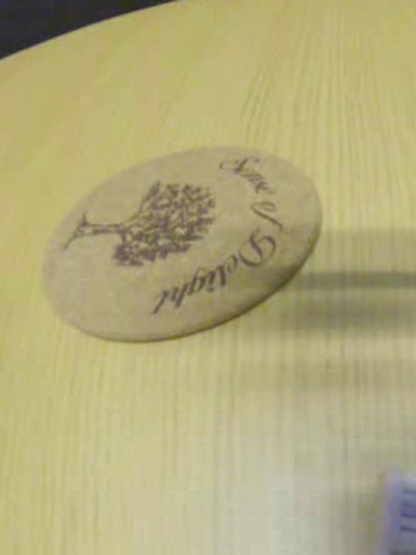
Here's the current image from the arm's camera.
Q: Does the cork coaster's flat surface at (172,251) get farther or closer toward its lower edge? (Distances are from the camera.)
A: closer
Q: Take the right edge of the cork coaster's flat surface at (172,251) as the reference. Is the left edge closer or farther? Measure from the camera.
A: farther
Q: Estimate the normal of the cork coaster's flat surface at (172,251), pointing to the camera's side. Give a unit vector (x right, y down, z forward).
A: (-0.21, -0.56, -0.80)
